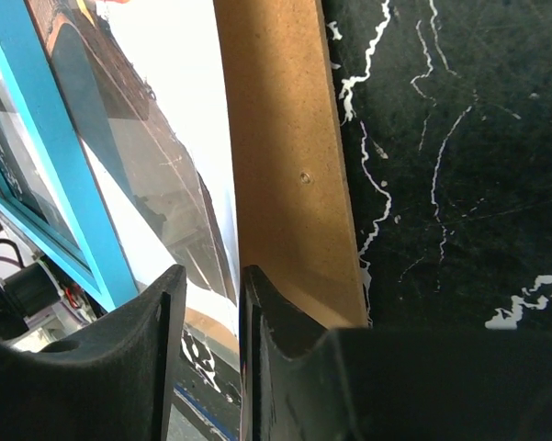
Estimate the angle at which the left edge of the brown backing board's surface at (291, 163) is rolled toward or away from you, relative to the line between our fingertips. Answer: Away from me by 45°.
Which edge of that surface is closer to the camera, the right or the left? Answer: The right edge.
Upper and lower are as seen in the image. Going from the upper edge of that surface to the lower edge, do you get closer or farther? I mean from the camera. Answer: Farther.
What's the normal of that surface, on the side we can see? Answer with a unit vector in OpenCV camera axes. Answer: [-0.63, 0.48, -0.62]
